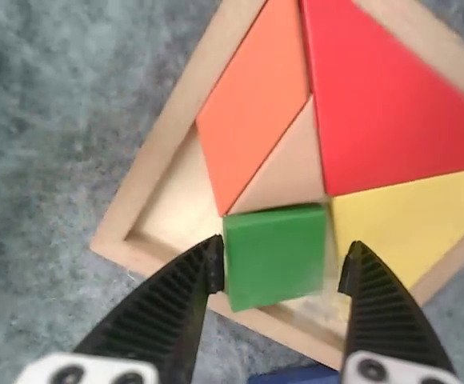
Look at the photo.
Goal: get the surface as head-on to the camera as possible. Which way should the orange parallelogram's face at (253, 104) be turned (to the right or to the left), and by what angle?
Turn it right by 2°
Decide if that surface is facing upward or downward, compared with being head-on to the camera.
Down
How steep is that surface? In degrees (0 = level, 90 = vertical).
4°
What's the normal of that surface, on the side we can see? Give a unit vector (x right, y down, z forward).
x=-0.09, y=0.37, z=-0.92
